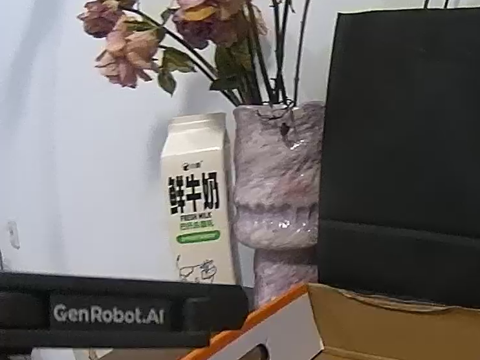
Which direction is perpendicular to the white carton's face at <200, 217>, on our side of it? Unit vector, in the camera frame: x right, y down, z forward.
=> x=-0.11, y=0.11, z=-0.99
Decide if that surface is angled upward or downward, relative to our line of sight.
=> Down.
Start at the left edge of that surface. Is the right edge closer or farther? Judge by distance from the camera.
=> Closer.
